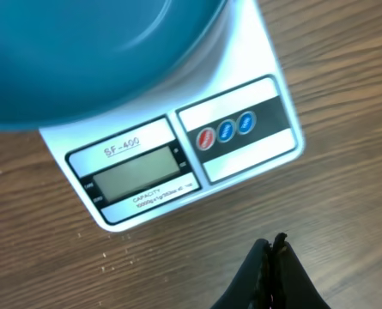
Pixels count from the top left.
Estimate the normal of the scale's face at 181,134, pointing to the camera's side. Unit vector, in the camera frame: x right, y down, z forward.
x=-0.09, y=0.25, z=-0.96
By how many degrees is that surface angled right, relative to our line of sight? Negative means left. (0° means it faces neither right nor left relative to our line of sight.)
-7
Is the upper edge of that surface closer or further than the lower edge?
Closer
